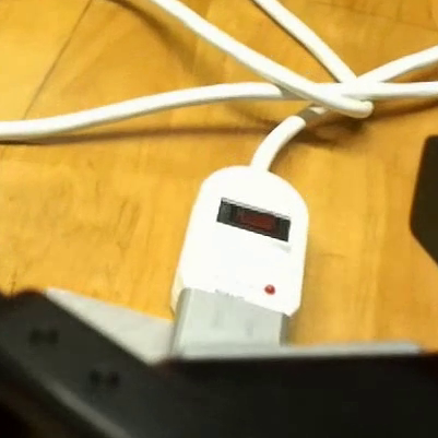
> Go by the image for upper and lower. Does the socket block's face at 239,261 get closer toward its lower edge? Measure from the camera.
Yes.
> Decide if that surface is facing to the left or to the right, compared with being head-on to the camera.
To the right.
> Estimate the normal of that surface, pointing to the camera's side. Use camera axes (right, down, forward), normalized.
x=0.17, y=-0.66, z=-0.73
